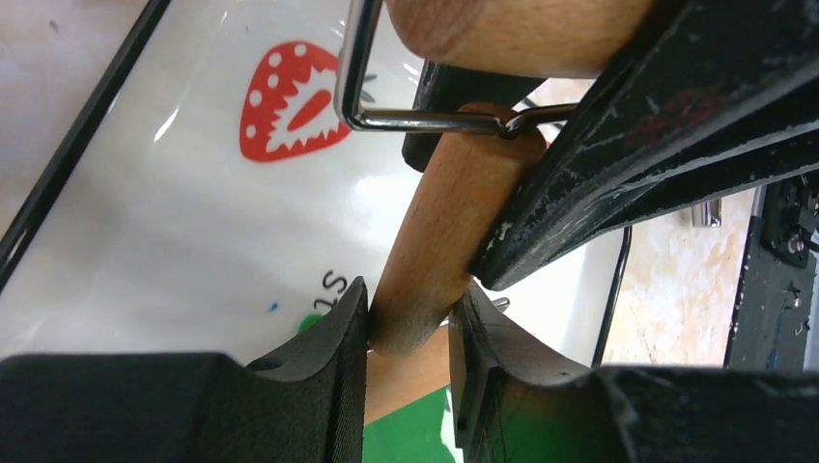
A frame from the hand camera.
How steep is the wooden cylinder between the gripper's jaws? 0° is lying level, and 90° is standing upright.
50°

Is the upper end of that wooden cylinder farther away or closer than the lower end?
closer

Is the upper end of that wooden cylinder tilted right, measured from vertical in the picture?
yep

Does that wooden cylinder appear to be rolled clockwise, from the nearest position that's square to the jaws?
yep

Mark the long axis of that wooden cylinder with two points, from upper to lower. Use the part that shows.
(504, 112) and (384, 356)

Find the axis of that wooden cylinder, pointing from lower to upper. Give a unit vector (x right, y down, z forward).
(0.27, -0.67, -0.70)

